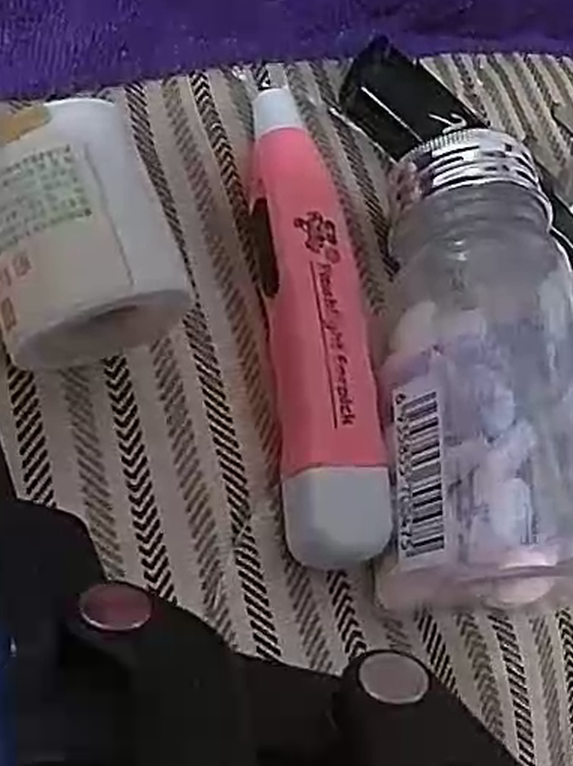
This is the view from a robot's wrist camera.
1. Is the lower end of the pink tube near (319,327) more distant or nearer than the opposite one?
Nearer
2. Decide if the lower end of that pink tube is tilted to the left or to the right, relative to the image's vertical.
To the right
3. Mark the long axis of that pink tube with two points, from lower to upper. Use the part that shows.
(346,567) and (272,89)
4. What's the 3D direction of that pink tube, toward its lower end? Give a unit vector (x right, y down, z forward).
(0.13, 0.93, -0.34)
